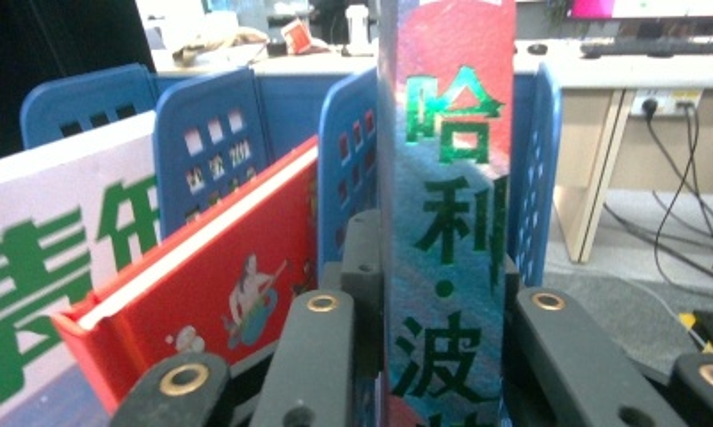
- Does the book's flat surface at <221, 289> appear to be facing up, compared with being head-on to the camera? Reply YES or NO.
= NO
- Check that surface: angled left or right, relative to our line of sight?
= Right
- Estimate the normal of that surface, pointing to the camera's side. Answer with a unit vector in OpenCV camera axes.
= x=0.92, y=0.15, z=-0.36
